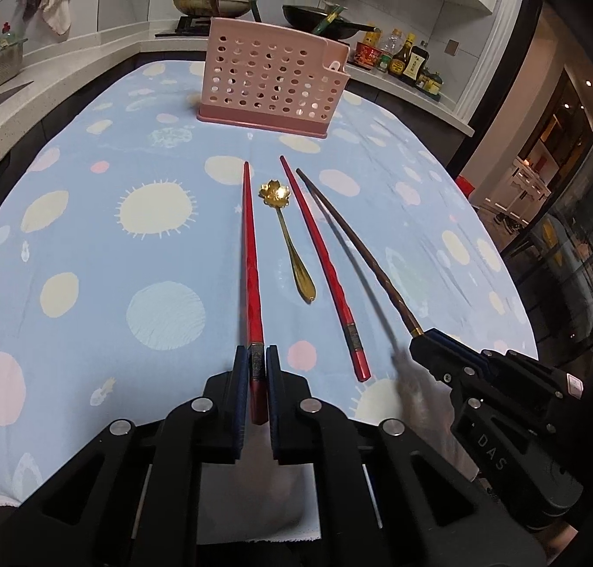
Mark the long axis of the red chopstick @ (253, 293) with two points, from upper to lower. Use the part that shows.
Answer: (245, 162) and (261, 425)
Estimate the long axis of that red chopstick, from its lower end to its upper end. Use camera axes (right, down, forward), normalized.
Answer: (-0.15, -0.75, 0.64)
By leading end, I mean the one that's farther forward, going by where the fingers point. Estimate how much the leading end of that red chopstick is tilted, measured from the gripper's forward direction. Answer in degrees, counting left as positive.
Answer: 3
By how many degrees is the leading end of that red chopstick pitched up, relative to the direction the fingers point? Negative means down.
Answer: 33
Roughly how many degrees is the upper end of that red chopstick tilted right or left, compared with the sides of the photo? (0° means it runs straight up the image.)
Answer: left by 3°
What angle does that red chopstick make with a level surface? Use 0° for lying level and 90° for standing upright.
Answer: 10°
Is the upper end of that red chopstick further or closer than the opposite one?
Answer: further
